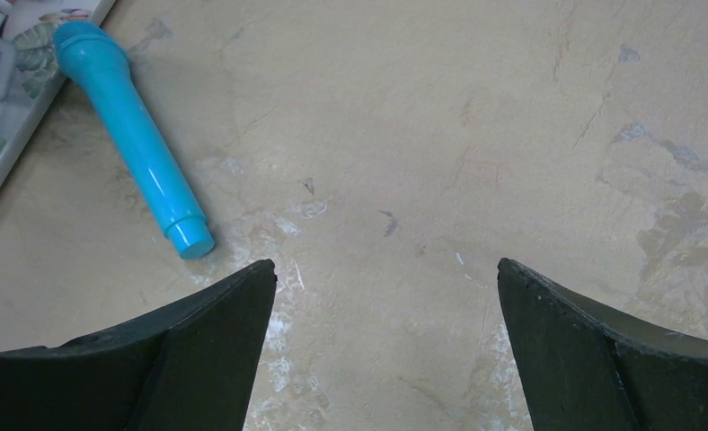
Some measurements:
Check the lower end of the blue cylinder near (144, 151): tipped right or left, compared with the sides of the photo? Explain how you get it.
Ends: lower (201, 256); upper (72, 21)
Result: right

